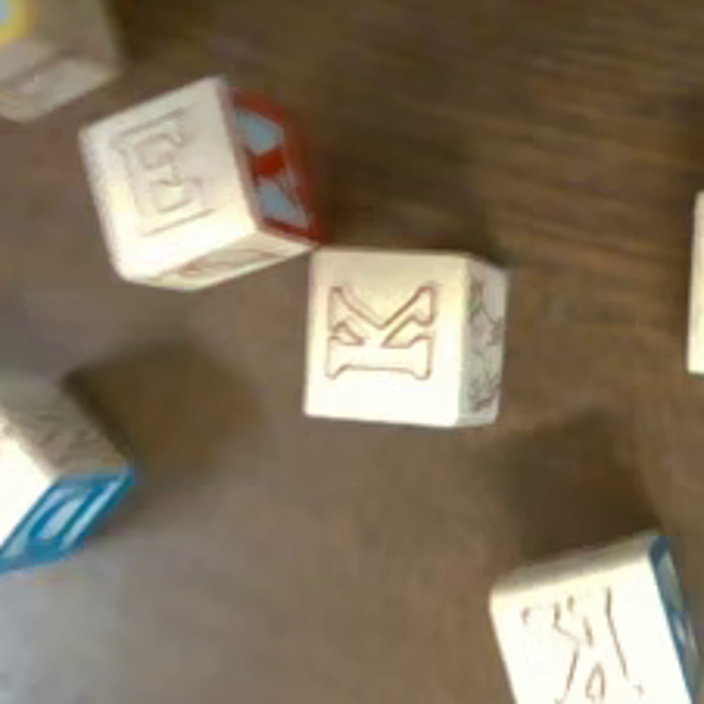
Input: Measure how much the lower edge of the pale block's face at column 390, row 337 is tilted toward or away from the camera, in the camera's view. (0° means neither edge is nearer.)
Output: toward by 3°
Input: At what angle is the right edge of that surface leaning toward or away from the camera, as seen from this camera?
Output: toward by 21°
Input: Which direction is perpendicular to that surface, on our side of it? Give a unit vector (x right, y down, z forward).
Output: (-0.39, -0.03, -0.92)
